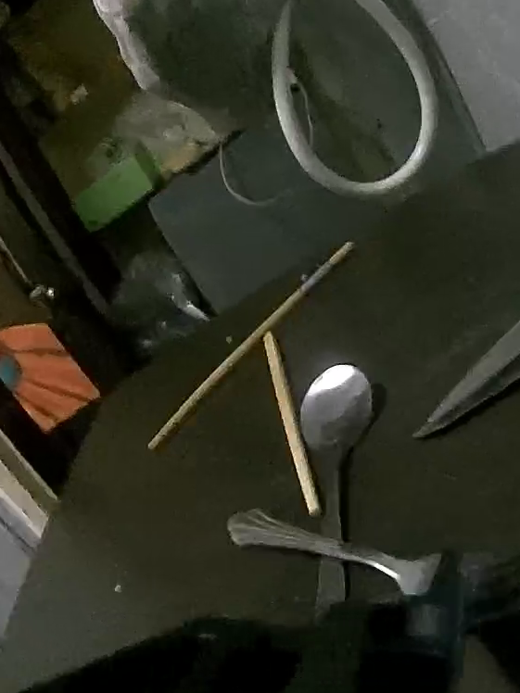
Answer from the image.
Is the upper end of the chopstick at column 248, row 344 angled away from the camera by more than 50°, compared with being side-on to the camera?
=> nope
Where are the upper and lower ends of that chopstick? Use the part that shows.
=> column 353, row 243 and column 149, row 449
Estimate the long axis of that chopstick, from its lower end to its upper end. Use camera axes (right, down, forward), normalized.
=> x=0.62, y=-0.62, z=0.48
